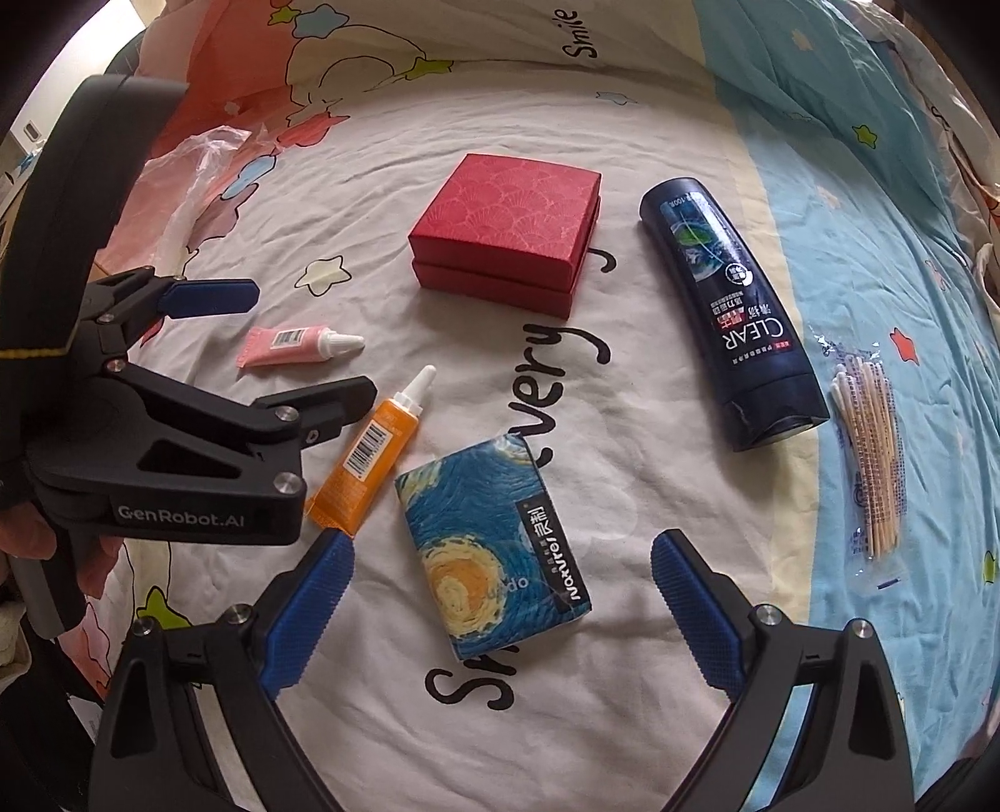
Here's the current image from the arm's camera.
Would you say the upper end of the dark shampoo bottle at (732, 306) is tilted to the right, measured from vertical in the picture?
no
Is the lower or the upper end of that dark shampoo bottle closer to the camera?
lower
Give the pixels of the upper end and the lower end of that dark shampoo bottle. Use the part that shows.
(660, 183) and (782, 439)
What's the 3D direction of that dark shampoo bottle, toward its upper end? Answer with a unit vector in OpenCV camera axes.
[-0.14, -0.92, 0.37]
